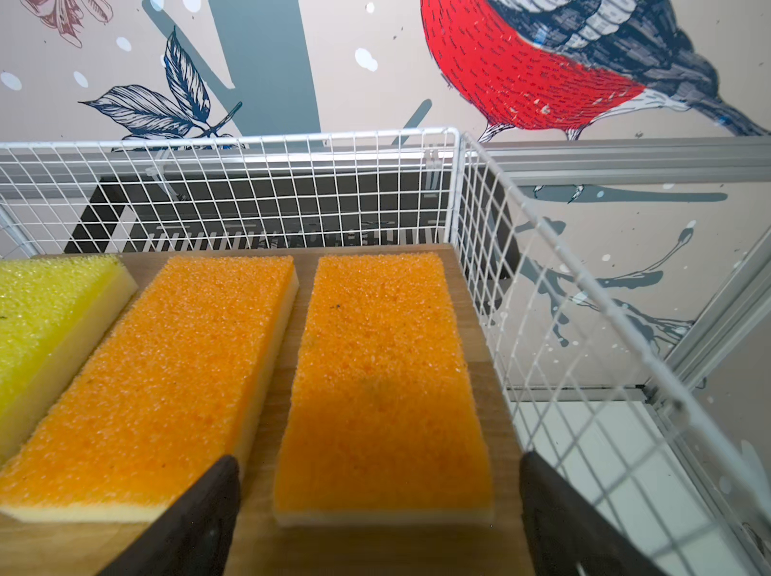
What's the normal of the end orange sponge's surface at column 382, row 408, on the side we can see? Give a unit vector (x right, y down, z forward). [0.01, -0.75, -0.66]
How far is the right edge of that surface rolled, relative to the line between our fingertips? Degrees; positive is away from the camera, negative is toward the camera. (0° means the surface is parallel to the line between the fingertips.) -1
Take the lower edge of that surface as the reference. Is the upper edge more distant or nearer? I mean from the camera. more distant
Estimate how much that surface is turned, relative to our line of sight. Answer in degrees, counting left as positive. 0
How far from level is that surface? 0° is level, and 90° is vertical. 1°
